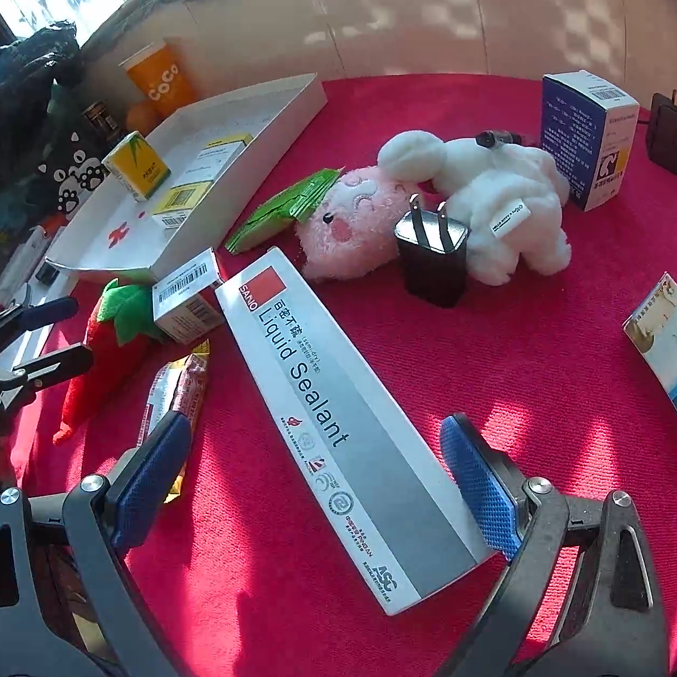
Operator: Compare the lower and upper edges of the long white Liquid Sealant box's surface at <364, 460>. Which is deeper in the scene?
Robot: upper
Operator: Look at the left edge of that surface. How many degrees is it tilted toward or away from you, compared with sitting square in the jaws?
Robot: 19 degrees away
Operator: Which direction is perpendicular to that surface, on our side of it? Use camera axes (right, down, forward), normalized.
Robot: x=-0.26, y=-0.49, z=-0.83
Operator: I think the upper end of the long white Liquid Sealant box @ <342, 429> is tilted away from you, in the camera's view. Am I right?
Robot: yes
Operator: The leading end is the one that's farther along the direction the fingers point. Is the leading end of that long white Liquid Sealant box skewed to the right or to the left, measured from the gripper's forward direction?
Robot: left
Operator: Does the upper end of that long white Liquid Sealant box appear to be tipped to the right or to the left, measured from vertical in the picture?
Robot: left
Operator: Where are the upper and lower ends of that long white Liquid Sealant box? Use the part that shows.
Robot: <242, 264> and <445, 586>
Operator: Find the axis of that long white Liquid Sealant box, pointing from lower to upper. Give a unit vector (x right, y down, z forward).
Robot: x=-0.50, y=-0.67, z=0.55
